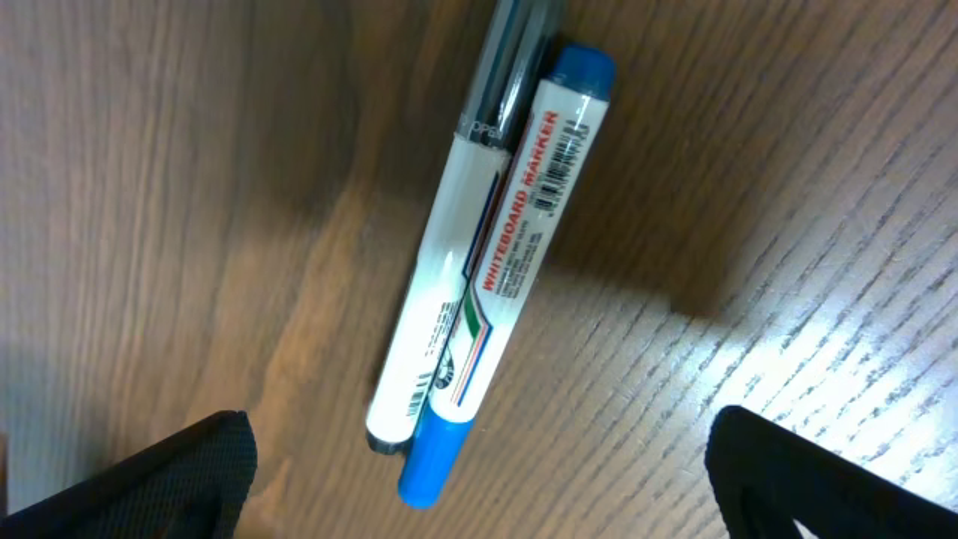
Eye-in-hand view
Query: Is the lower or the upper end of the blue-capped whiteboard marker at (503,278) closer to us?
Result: upper
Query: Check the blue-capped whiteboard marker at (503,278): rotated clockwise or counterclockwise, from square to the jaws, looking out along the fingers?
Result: clockwise
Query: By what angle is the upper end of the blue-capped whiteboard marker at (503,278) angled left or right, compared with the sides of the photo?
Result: 22° right
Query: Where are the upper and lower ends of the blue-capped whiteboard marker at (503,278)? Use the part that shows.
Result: (594,49) and (411,506)
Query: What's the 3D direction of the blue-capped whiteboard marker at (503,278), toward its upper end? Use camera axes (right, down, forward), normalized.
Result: [0.33, -0.87, -0.37]
